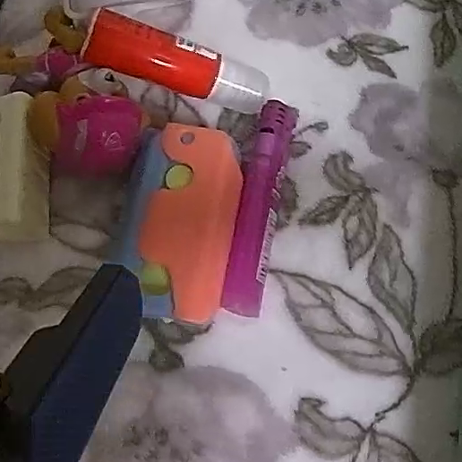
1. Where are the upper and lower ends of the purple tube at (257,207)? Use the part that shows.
(280,100) and (236,315)
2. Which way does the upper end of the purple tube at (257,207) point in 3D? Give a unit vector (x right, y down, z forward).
(0.21, -0.95, 0.24)
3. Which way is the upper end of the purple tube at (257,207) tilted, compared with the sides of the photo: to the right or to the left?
Right.
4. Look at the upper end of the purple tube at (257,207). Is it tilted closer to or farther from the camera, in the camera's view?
Farther.
